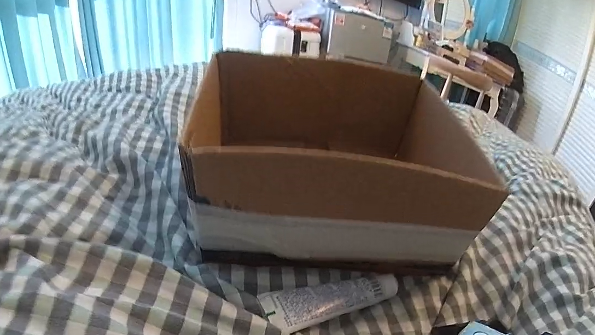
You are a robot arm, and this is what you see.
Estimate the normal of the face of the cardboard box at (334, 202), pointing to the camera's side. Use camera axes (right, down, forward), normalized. x=0.11, y=0.57, z=-0.81
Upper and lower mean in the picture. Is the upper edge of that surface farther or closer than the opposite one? Closer.
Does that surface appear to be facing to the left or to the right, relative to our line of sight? Right.
